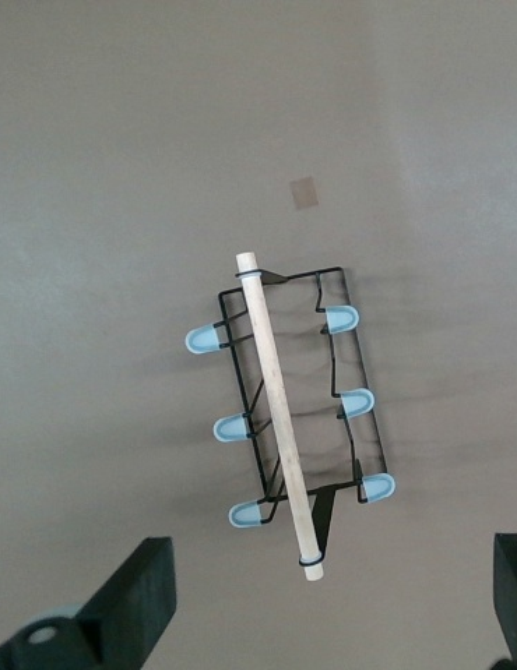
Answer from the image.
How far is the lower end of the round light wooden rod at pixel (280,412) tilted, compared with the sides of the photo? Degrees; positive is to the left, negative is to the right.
-12
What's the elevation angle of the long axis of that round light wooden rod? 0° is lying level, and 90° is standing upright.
0°
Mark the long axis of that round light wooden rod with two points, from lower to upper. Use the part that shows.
(316,579) and (246,252)
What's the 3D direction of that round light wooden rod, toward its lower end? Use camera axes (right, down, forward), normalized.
(0.20, 0.98, 0.02)
